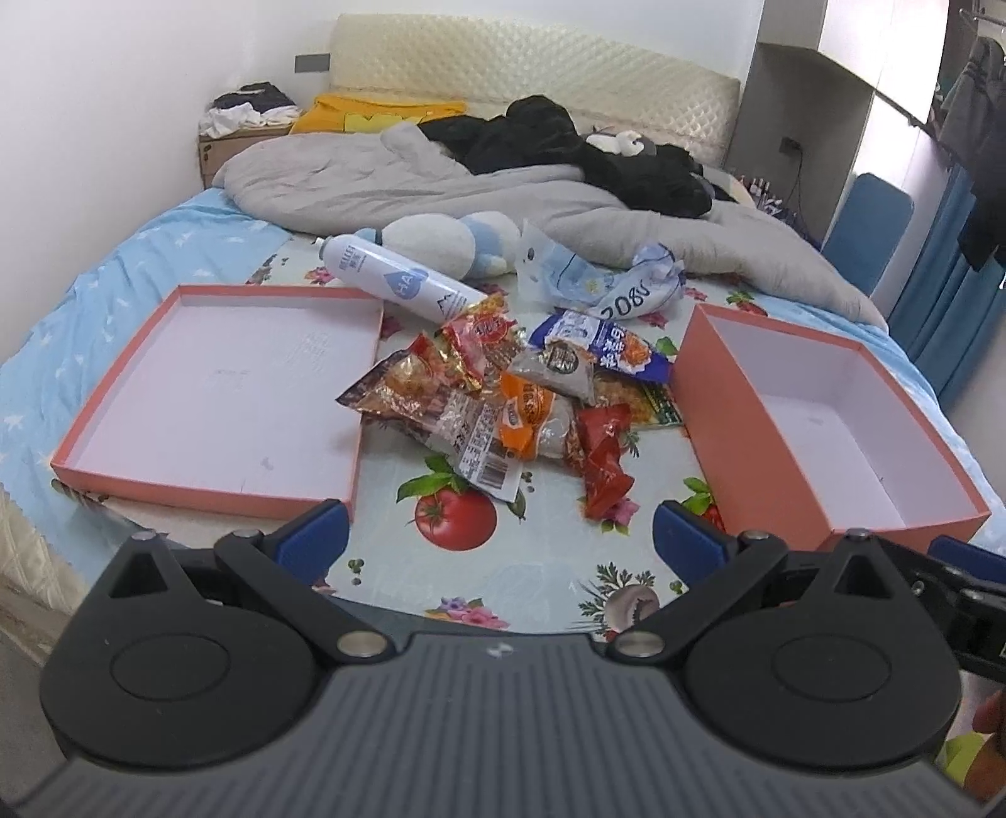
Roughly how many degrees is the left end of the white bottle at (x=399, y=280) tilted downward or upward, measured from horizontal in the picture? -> Up by 24 degrees
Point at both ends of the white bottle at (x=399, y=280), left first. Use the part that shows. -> (x=321, y=246) and (x=476, y=316)
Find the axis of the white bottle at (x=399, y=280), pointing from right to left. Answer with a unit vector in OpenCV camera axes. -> [-0.90, -0.41, -0.15]
